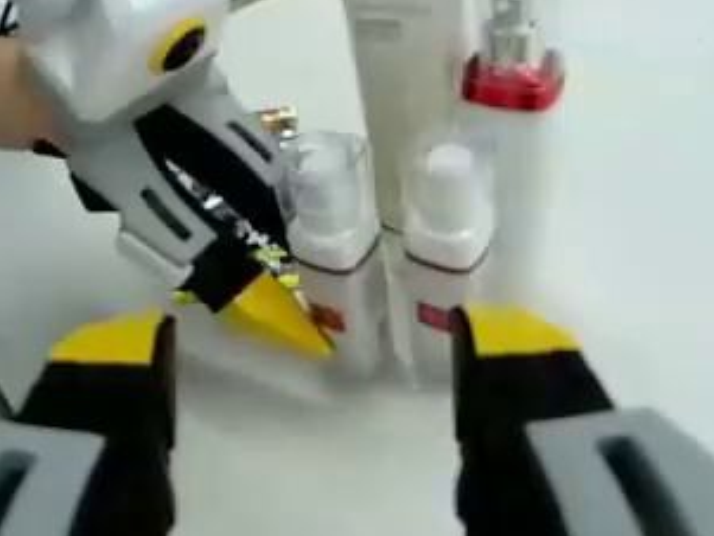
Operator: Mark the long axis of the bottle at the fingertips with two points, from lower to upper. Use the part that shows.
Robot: (x=360, y=378) and (x=323, y=130)
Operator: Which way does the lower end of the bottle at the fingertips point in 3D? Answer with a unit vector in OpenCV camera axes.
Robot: (0.10, 0.74, 0.67)
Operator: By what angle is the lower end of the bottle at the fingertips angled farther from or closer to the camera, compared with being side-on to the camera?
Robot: farther from the camera by 43°
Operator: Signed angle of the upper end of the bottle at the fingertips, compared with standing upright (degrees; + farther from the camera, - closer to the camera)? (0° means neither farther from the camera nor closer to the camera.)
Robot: 4
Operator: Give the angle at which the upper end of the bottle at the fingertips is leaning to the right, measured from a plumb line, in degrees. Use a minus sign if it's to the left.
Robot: 2
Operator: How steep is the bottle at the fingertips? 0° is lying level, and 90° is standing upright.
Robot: 85°
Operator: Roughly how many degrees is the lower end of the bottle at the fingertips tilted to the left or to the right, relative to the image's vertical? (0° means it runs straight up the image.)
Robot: to the right by 8°
